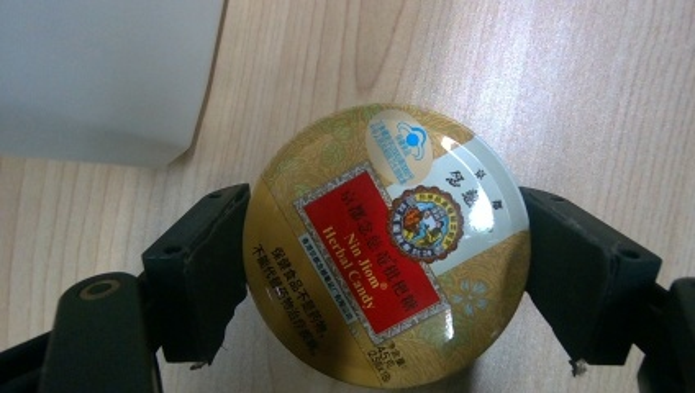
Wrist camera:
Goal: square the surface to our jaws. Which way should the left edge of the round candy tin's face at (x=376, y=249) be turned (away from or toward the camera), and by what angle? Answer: turn it 4° toward the camera
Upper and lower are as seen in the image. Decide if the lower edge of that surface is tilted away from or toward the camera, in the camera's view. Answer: away from the camera
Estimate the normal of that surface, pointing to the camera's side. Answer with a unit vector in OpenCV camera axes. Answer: x=-0.07, y=0.10, z=-0.99
